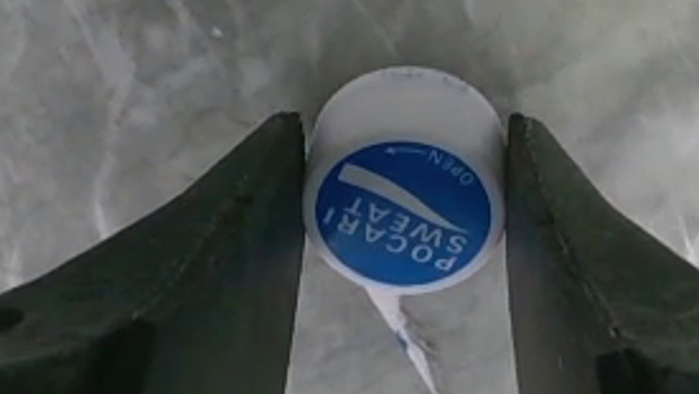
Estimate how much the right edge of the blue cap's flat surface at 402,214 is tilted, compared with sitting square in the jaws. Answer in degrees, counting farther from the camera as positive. 0
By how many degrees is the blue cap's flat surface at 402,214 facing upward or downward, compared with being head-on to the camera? Down by 29°.
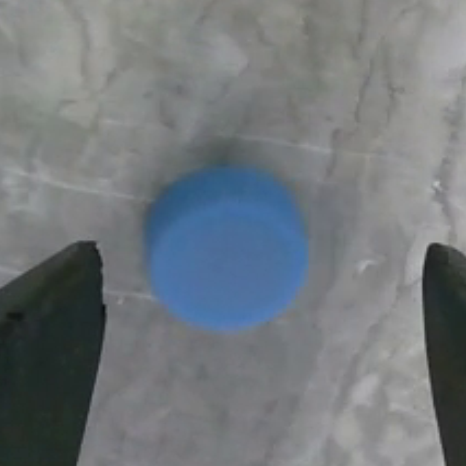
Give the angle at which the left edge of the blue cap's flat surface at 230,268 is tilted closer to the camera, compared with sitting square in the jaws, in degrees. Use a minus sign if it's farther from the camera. 11
